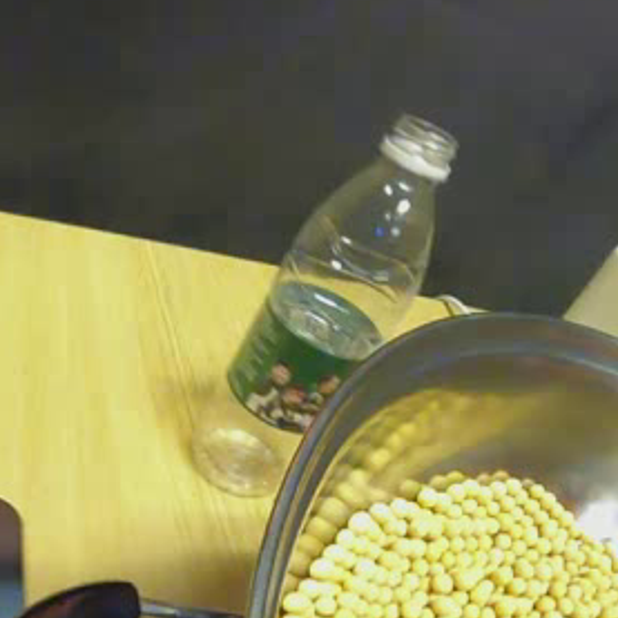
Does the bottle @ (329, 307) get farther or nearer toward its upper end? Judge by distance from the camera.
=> nearer
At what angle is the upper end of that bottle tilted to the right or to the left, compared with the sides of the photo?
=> to the right by 31°
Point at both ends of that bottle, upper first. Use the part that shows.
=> (431, 124) and (215, 485)
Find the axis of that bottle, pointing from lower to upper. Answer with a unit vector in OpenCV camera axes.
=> [0.44, -0.84, -0.32]
